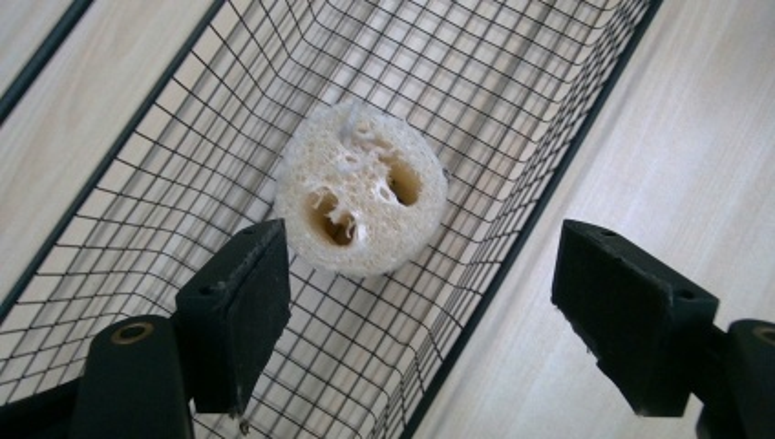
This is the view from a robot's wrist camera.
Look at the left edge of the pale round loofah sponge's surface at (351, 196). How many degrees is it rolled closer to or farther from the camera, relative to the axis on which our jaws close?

3° closer

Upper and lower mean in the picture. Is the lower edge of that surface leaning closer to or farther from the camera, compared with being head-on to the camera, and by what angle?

4° farther

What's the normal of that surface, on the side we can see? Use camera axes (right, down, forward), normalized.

x=0.04, y=0.13, z=-0.99

